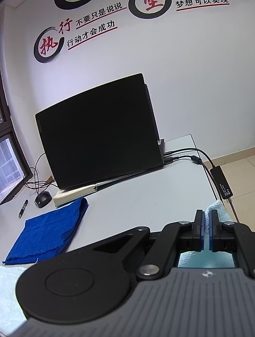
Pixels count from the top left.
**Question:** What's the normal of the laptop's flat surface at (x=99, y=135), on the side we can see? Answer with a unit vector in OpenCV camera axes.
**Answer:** [-0.18, 0.37, -0.91]

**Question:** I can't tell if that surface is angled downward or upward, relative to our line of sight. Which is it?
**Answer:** Down

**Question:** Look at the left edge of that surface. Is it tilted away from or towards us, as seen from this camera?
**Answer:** Away

